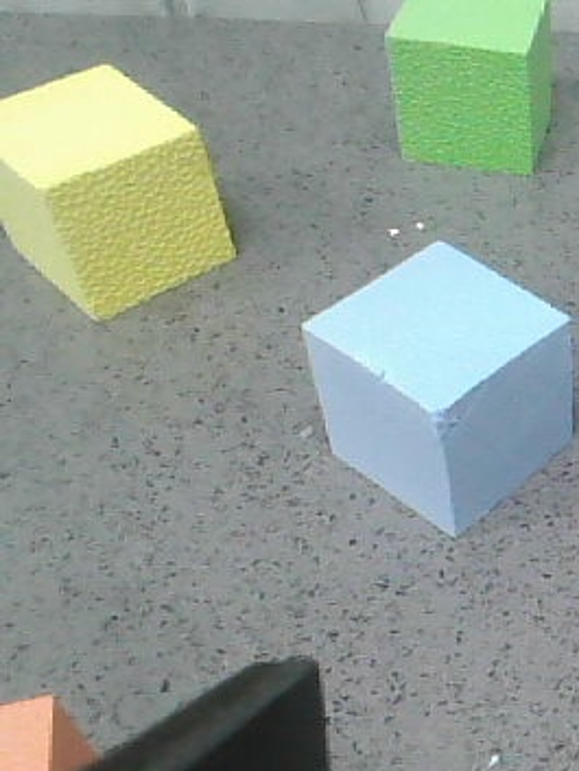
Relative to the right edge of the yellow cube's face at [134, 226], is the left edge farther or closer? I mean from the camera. closer
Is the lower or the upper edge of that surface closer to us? the upper edge
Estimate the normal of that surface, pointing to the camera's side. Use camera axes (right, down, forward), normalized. x=0.56, y=0.50, z=-0.66
